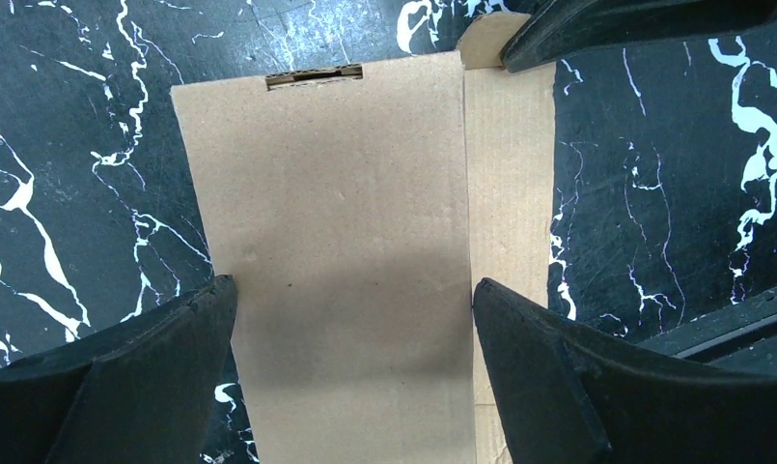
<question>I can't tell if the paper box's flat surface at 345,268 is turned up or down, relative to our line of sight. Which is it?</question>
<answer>Down.</answer>
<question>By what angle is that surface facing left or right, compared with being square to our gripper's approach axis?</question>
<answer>0°.</answer>
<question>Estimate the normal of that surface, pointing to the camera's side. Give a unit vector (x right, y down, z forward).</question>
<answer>(0.06, 0.30, -0.95)</answer>
